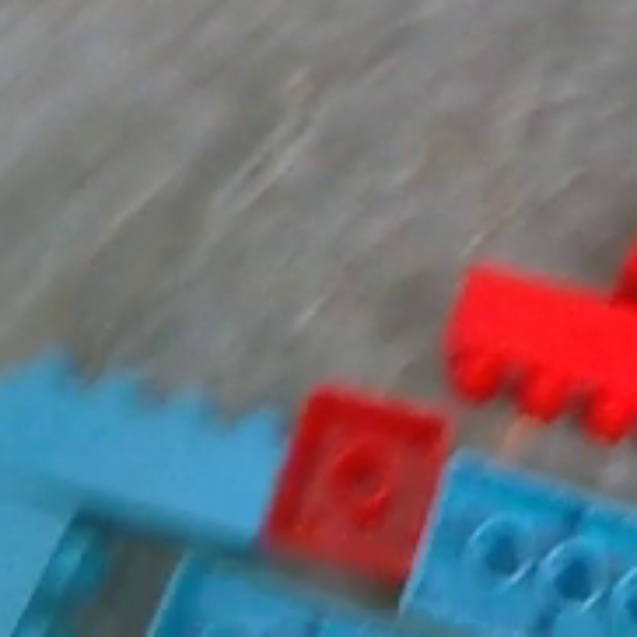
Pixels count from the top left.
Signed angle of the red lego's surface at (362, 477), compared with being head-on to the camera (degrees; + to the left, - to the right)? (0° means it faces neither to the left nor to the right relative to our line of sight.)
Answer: 1
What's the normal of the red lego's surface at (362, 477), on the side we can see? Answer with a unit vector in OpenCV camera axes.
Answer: x=-0.05, y=-0.23, z=-0.97
